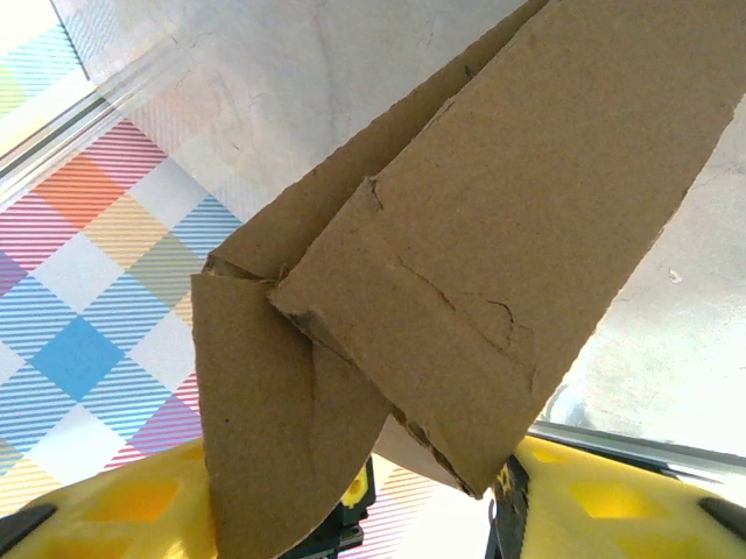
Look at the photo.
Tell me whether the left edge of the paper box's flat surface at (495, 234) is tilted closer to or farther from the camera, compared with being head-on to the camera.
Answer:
closer to the camera
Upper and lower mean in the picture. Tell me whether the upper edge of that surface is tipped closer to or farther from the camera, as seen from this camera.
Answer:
farther from the camera
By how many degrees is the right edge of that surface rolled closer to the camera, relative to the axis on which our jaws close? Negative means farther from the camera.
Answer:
-9
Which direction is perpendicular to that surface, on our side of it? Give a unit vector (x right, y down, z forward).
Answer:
[0.15, -0.09, -0.98]
